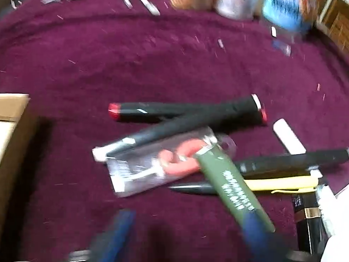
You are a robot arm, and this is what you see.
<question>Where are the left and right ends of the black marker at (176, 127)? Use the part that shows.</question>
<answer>(93, 154) and (260, 103)</answer>
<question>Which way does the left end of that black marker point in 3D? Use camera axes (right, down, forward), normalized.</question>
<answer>[-0.93, 0.29, -0.22]</answer>
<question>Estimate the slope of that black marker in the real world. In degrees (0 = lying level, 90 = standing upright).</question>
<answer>4 degrees</answer>
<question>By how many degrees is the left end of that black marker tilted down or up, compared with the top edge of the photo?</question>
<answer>17 degrees down</answer>
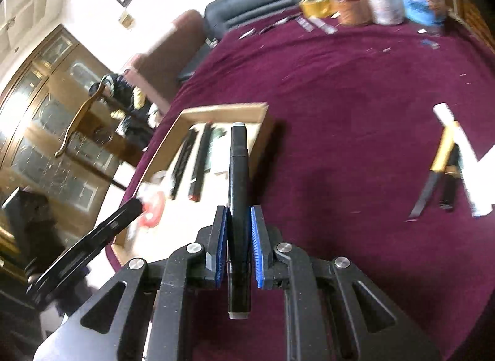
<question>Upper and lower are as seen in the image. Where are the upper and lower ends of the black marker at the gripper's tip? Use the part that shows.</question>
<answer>(238, 122) and (239, 319)</answer>
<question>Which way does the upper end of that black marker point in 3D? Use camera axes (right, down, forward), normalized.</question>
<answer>[-0.03, -0.91, 0.42]</answer>
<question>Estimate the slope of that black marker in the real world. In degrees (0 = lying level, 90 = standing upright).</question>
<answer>2 degrees</answer>
